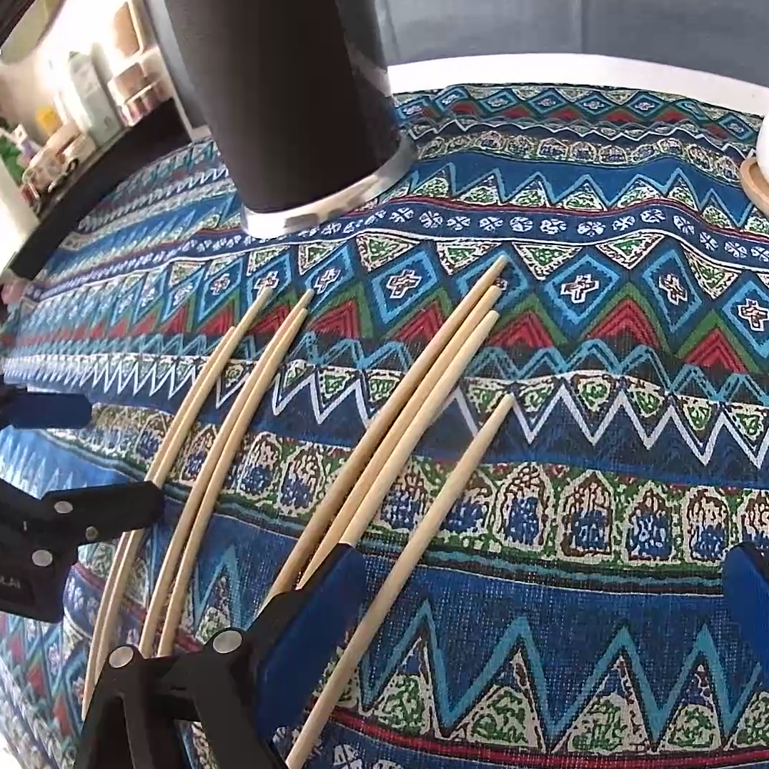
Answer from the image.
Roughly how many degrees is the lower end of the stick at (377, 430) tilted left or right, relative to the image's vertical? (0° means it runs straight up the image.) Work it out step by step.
Ends: lower (269, 612); upper (505, 258)
Result: 34° left.

